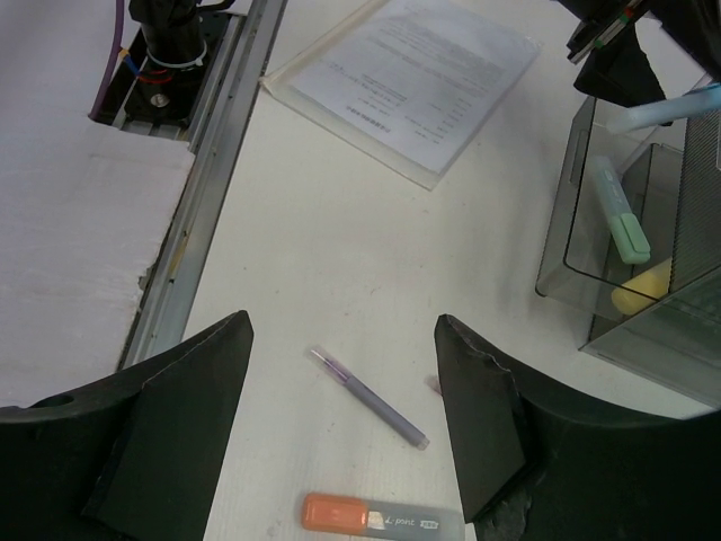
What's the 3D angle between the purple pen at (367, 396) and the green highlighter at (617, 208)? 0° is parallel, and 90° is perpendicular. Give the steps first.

Ends: right (426, 447); left (310, 348)
Axis, left to right (right, down, forward): x=0.76, y=0.59, z=-0.27
Other ends: upper (595, 154); lower (639, 264)
Other axis, lower to upper: x=-0.03, y=-0.86, z=0.51
Result: 48°

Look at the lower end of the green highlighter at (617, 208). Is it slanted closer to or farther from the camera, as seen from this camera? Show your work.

Ends: lower (639, 264); upper (595, 154)
Axis, upper to lower (right, down, forward): x=0.03, y=0.86, z=-0.51
Result: closer to the camera

